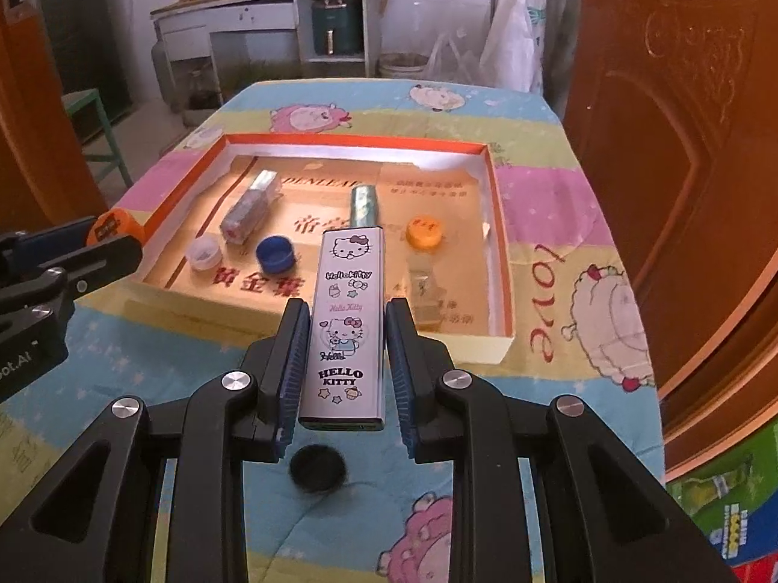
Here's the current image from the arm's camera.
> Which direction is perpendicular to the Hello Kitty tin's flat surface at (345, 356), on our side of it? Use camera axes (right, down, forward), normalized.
x=-0.03, y=-0.54, z=-0.84
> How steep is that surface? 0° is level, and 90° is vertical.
6°
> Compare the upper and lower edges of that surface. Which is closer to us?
the lower edge
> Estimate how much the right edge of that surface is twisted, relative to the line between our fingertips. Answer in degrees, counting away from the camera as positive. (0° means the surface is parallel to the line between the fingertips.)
-6
